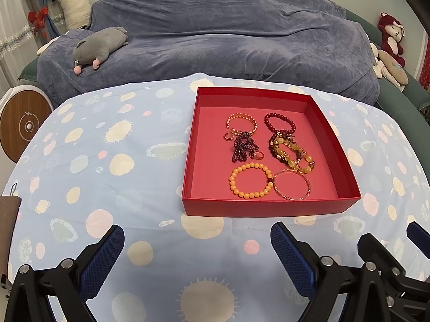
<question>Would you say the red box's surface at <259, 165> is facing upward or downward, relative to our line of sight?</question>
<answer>up</answer>
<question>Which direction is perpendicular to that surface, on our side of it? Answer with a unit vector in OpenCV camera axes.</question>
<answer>x=0.01, y=-0.62, z=-0.79</answer>
